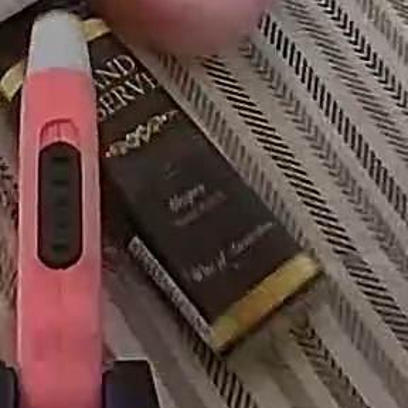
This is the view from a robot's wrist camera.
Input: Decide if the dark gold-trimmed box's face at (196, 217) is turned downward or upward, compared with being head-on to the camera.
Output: Upward.
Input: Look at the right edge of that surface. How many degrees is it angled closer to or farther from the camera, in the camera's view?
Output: Farther from the camera by 7°.
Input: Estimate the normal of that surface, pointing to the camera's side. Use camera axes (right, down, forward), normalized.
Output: (0.11, -0.35, -0.93)
